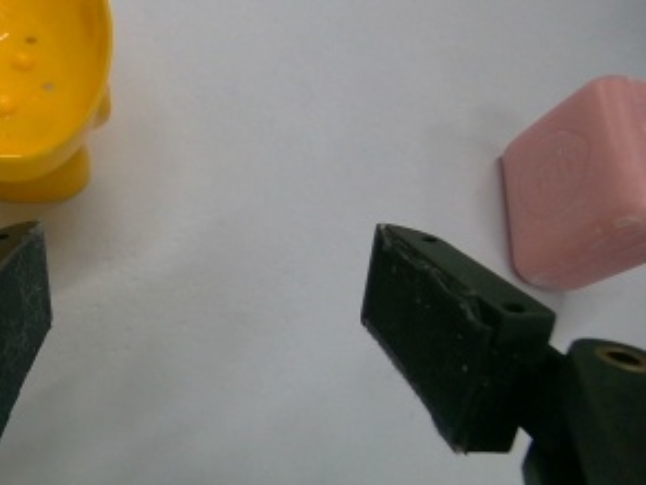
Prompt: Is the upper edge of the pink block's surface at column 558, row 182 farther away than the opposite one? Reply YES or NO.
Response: YES

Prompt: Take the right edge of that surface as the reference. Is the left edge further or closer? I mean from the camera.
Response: further

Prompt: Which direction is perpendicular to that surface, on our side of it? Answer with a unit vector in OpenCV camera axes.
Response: [-0.89, -0.32, -0.33]

